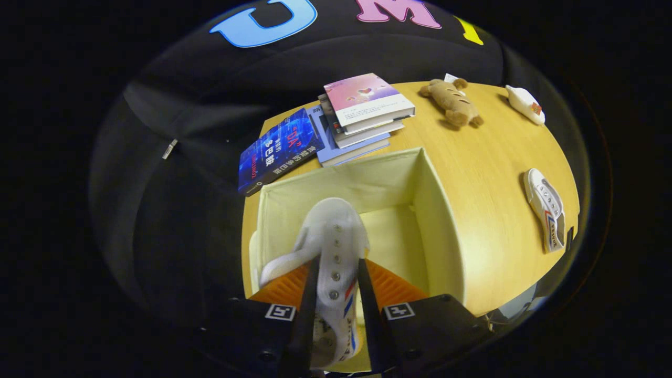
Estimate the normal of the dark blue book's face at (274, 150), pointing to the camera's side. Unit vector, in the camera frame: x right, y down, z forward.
x=-0.42, y=-0.31, z=-0.86
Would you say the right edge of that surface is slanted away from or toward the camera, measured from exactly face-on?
Toward.
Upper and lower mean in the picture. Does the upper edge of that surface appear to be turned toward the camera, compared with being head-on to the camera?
No.
